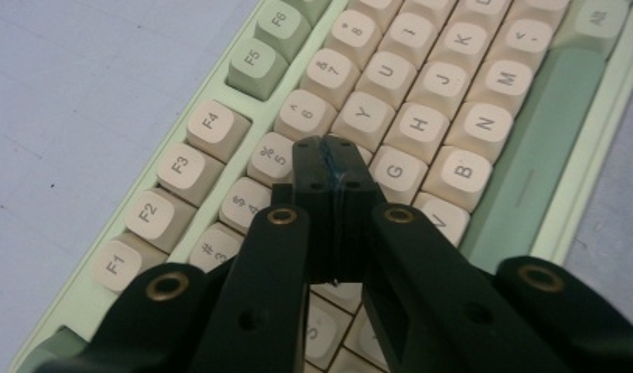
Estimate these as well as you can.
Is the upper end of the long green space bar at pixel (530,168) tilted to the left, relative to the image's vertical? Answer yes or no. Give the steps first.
Ends: upper (582,49); lower (486,270)
Result: No.

